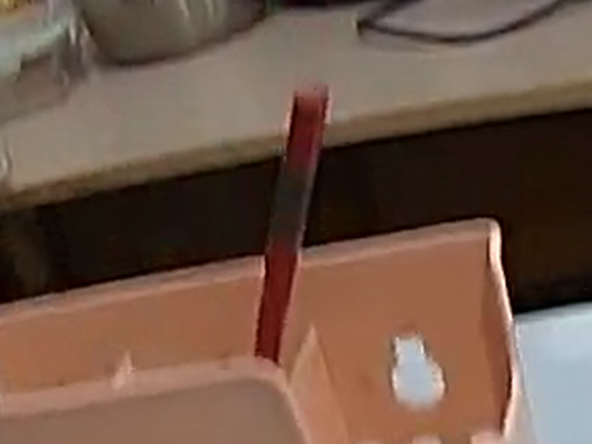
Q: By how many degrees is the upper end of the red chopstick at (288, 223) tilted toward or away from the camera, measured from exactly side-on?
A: toward by 37°
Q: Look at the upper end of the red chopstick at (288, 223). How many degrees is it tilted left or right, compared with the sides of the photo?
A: right by 10°
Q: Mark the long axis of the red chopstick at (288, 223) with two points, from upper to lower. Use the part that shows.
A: (313, 85) and (265, 362)
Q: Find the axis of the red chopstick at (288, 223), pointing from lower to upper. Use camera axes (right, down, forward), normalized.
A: (0.14, -0.79, -0.59)
